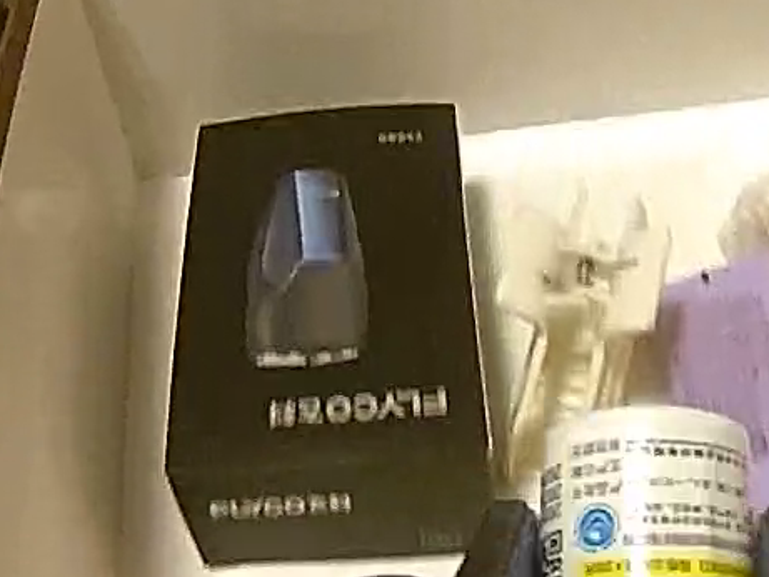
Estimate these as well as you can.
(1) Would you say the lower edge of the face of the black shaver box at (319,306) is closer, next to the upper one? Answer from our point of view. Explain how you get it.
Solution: Normal (right, down, forward): [-0.09, -0.64, -0.76]
Result: Yes.
